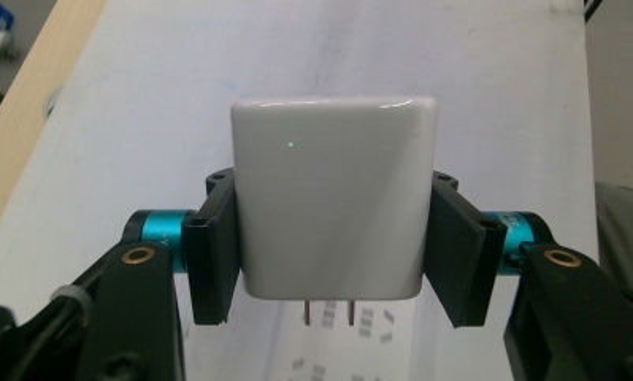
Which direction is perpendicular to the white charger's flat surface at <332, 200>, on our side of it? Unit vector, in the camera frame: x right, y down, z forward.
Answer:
(0.02, 0.27, -0.96)
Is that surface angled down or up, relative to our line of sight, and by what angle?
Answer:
18 degrees down.
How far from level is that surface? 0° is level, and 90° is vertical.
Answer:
35 degrees.
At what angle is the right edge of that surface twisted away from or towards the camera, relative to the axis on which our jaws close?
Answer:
2 degrees towards the camera.
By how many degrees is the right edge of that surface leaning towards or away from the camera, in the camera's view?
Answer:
4 degrees away from the camera.
